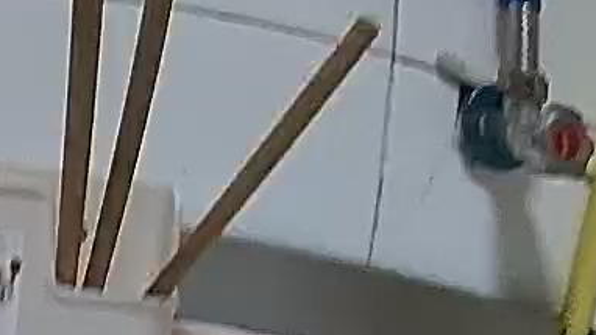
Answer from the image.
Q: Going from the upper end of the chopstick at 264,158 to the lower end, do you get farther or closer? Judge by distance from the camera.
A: farther
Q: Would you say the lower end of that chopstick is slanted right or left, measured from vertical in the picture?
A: left
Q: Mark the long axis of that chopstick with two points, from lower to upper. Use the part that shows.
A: 152,299 and 373,20
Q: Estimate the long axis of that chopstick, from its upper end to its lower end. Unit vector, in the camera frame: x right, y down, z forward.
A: x=-0.61, y=0.72, z=0.33
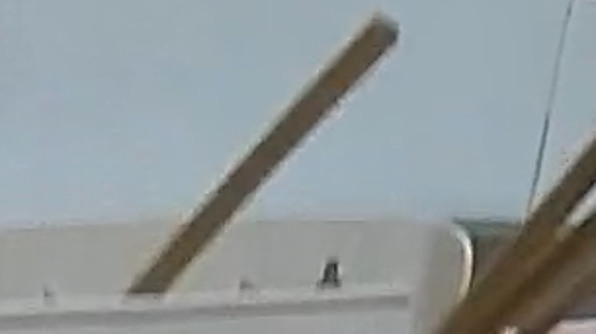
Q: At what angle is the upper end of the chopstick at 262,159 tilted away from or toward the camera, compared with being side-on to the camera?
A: toward by 17°
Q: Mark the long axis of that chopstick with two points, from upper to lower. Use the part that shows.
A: 392,22 and 137,302
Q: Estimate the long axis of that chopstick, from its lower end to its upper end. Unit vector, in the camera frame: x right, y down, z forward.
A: x=0.64, y=-0.72, z=-0.27
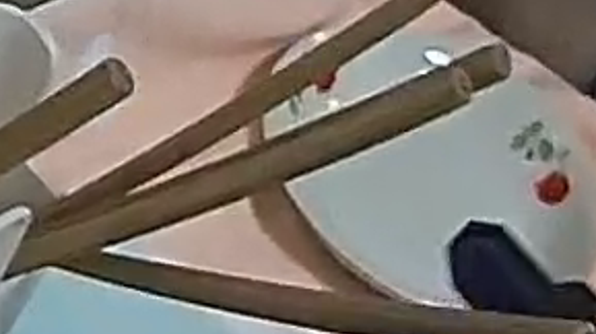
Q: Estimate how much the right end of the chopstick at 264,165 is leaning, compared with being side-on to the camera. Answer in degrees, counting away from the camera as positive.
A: -38
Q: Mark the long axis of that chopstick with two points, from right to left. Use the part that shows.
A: 510,58 and 9,256
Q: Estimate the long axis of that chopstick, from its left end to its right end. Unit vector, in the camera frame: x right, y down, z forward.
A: x=0.78, y=-0.27, z=-0.56
